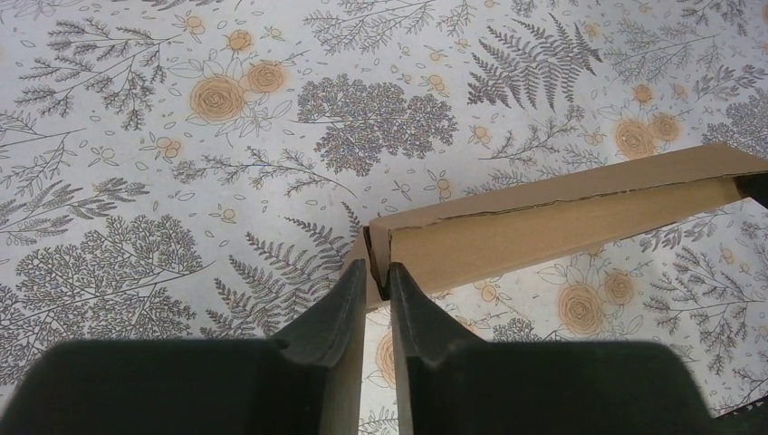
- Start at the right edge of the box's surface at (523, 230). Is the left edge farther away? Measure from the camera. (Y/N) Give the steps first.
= Normal (right, down, forward): x=0.22, y=-0.02, z=-0.97
Result: N
